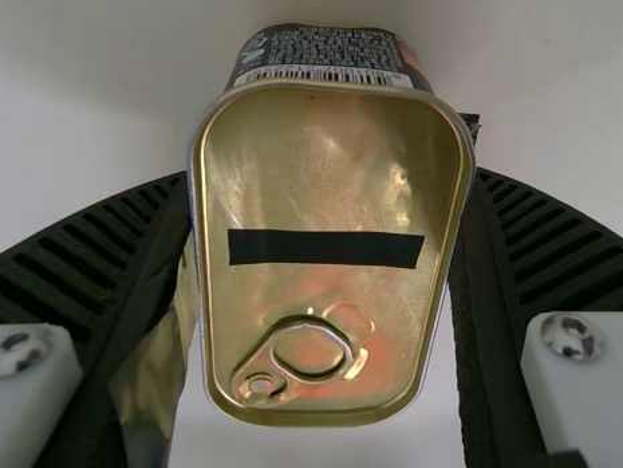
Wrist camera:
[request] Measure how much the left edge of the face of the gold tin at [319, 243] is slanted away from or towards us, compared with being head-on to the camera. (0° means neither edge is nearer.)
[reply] 3° towards
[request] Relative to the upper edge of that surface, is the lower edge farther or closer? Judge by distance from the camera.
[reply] Farther
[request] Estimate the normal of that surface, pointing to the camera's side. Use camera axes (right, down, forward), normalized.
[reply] x=0.03, y=0.52, z=-0.85
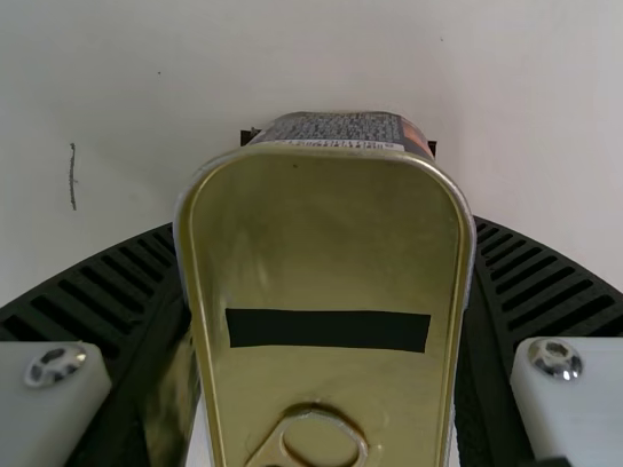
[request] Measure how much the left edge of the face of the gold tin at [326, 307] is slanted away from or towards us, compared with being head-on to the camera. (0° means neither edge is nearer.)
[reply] 5° away
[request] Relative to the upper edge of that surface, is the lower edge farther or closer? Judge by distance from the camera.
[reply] Farther
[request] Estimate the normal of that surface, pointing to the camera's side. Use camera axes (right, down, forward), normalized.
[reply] x=-0.11, y=0.38, z=-0.92
